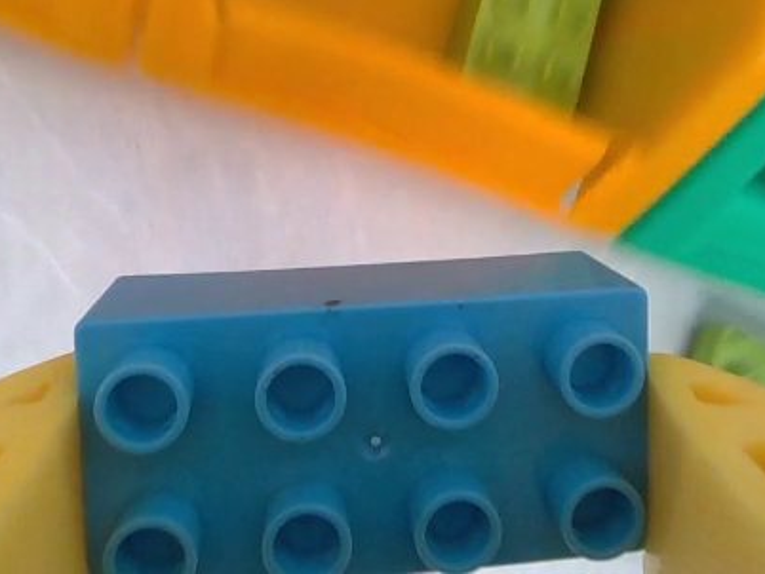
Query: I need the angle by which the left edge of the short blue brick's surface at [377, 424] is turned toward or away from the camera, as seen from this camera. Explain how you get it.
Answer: Normal (right, down, forward): x=0.13, y=0.22, z=-0.97
Result: toward the camera by 7 deg
